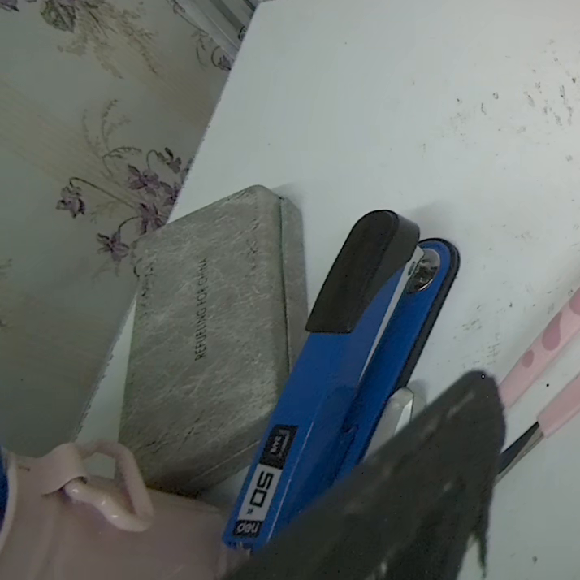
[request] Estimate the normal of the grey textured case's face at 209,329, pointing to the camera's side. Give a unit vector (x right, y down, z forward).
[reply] (-0.53, -0.53, -0.67)
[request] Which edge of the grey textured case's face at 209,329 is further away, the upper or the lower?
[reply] upper
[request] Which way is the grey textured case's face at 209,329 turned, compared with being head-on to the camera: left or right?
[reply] left
